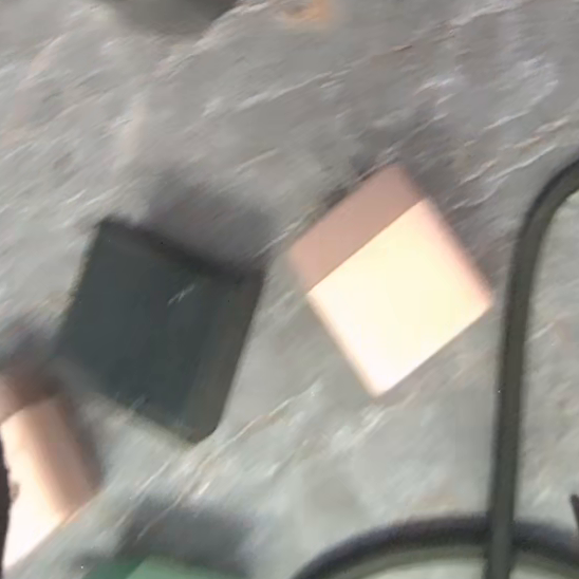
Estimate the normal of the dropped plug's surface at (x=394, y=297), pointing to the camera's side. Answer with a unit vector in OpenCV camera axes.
[-0.22, 0.15, -0.97]
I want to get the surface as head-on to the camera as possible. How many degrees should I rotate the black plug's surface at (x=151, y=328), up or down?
Turn it up by 4°
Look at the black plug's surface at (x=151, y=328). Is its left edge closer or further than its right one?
Further
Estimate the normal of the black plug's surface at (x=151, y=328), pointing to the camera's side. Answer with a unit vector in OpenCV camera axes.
[-0.25, 0.03, -0.97]
